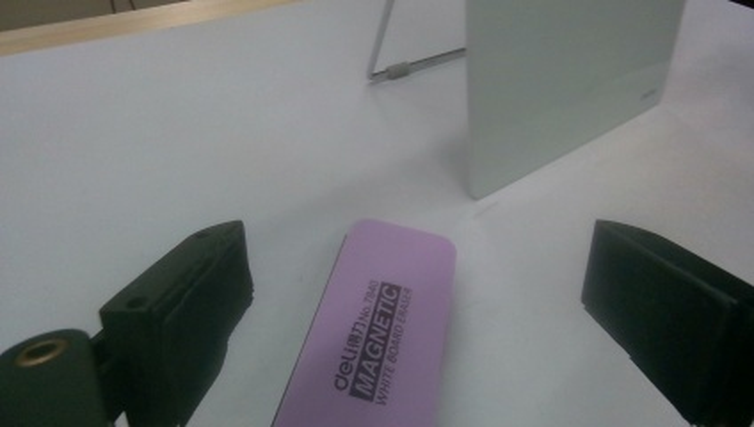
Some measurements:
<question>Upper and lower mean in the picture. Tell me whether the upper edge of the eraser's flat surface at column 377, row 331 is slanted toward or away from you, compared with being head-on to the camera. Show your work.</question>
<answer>Normal (right, down, forward): [0.09, -0.65, -0.75]
Result: away</answer>
